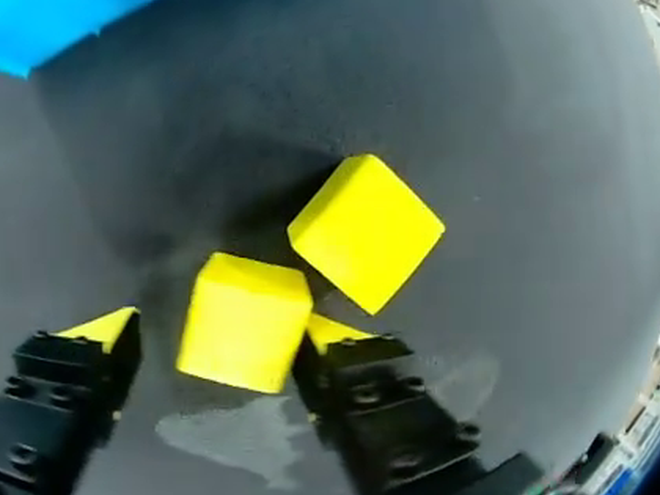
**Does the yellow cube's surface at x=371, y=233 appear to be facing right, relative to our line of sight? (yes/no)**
Yes.

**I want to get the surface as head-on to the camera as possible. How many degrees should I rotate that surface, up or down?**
Turn it up by 9°.

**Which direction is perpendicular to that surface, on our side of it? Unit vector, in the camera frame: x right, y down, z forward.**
[0.19, 0.19, -0.96]

